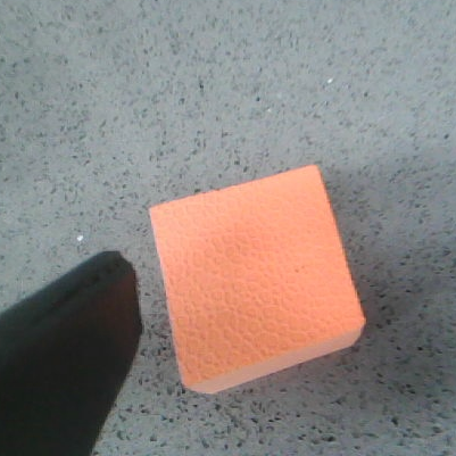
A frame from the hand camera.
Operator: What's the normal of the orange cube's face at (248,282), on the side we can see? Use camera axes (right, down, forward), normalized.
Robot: [-0.08, -0.30, -0.95]
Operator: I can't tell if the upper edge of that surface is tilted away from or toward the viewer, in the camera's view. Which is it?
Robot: away from the viewer
